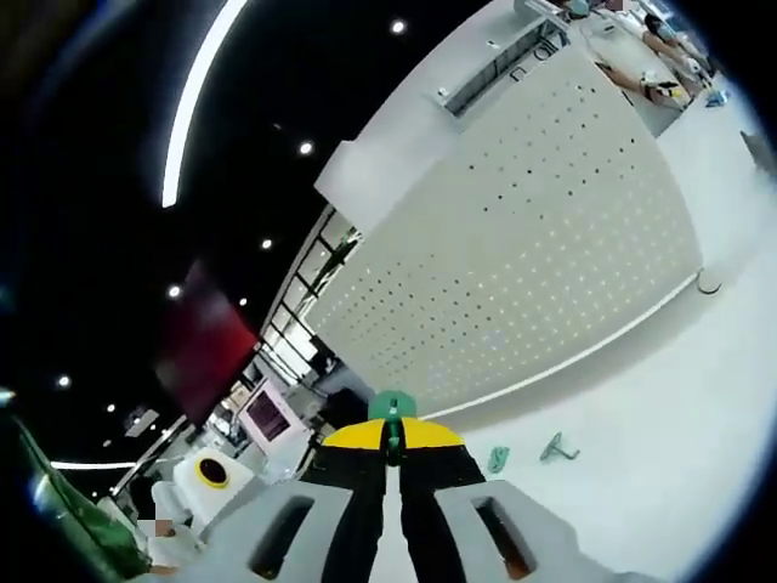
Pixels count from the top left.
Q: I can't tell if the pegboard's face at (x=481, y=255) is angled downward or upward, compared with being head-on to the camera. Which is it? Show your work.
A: Normal (right, down, forward): (-0.42, 0.45, -0.79)
Result: down
